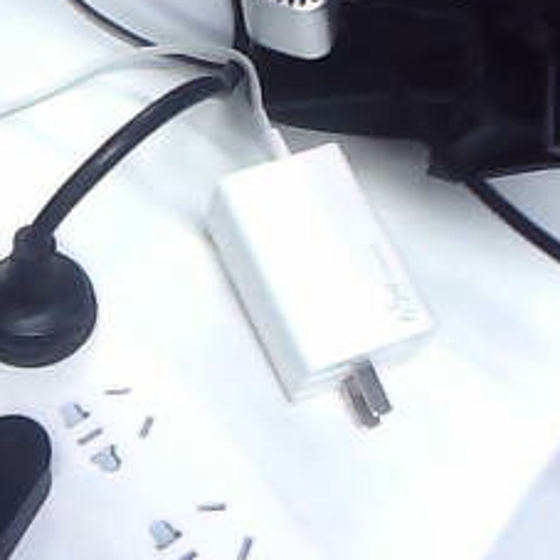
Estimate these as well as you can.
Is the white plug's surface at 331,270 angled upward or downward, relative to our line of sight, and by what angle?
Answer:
26 deg up
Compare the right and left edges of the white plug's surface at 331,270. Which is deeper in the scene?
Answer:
Right
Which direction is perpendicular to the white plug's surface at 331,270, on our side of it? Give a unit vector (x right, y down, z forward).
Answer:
[0.21, -0.41, -0.89]
